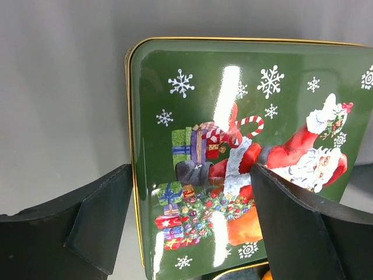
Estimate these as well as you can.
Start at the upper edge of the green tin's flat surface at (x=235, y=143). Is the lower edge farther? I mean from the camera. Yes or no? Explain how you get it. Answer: Normal (right, down, forward): x=0.27, y=0.35, z=-0.90
Result: Yes
